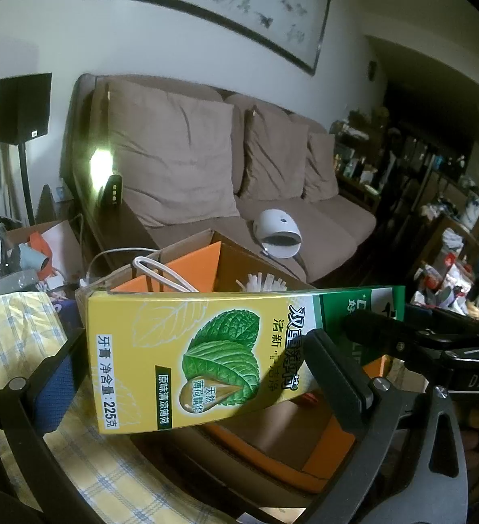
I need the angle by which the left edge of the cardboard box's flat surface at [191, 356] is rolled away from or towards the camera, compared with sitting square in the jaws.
Towards the camera by 20°.
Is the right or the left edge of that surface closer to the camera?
The left edge.
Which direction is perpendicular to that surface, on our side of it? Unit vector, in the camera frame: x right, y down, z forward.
x=0.50, y=-0.02, z=-0.86
